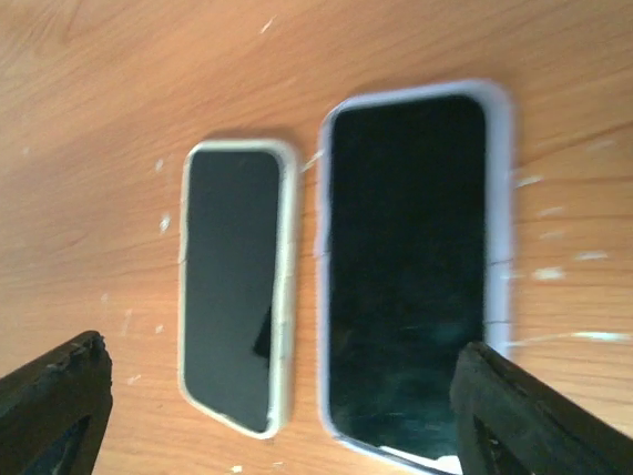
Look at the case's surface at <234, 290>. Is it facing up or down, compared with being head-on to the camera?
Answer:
Down
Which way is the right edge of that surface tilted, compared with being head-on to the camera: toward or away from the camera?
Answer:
Toward
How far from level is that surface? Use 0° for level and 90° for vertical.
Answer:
1°
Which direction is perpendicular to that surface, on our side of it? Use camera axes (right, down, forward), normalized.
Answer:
[-0.54, 0.07, -0.84]
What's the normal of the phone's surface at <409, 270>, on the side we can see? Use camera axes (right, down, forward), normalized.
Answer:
[-0.55, 0.07, -0.83]
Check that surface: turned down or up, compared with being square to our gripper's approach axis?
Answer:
Up
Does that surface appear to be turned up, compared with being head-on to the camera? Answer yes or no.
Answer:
No
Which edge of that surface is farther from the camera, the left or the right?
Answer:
The left edge
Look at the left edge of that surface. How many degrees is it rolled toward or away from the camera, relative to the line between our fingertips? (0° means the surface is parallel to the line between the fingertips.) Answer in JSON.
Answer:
{"direction": "away", "degrees": 37}
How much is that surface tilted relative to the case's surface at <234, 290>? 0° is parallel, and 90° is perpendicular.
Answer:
1°
